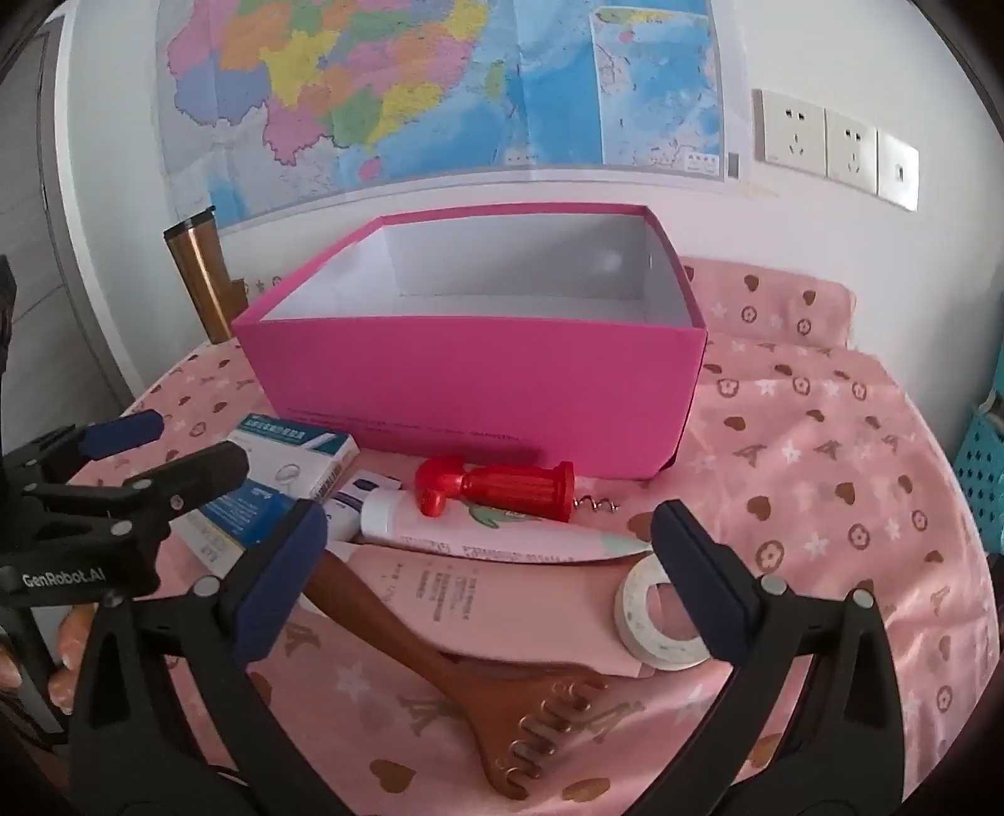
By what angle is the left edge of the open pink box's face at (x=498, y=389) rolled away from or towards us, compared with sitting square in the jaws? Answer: 14° away
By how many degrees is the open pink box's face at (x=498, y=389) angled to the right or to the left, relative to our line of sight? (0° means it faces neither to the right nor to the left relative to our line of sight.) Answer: 16° left
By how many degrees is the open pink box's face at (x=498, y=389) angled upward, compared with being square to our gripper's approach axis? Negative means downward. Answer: -26
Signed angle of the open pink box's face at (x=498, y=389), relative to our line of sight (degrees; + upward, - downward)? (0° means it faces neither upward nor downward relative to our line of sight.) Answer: -39
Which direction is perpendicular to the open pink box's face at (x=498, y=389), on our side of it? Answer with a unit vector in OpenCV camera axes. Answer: (-0.22, 0.65, -0.73)
